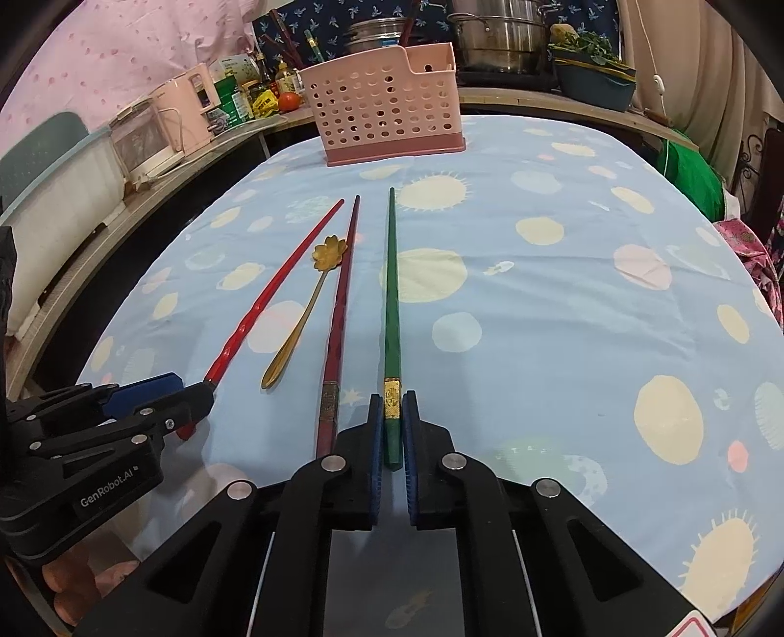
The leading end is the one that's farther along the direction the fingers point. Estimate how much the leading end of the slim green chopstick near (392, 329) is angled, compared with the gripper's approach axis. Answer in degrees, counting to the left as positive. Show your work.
Ends: upper (391, 187); lower (392, 470)
Axis, lower to upper (right, down, forward): x=0.00, y=-0.73, z=0.68
Fingers: x=0.01, y=-0.22, z=0.97
Result: 1
